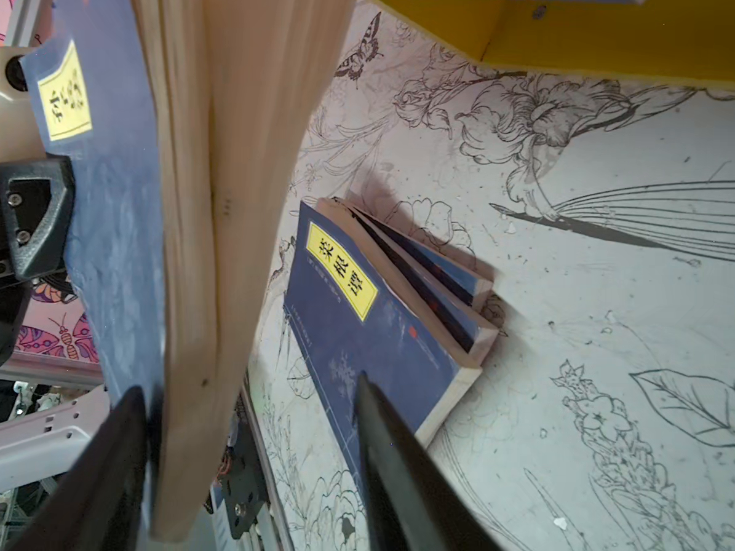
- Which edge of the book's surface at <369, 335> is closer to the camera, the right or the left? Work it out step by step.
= Normal (right, down, forward): [-0.77, 0.02, -0.63]
Result: the right edge
